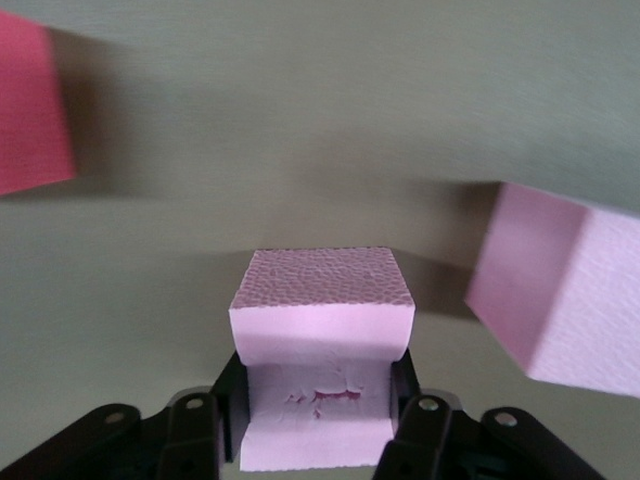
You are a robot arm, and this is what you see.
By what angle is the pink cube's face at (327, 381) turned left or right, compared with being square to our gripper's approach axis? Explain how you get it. Normal (right, down, forward): x=0.00, y=0.30, z=-0.95
Fingers: x=0.07, y=-0.13, z=0.99
Result: 4 degrees right
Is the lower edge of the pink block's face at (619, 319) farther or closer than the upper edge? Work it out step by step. Normal (right, down, forward): x=-0.02, y=0.29, z=-0.96
Result: farther
